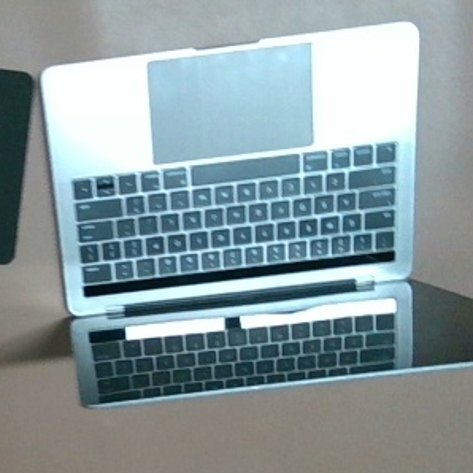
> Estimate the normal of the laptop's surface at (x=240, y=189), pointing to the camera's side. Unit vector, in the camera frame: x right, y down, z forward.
x=0.30, y=0.16, z=-0.94
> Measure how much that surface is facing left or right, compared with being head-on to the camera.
18° right.
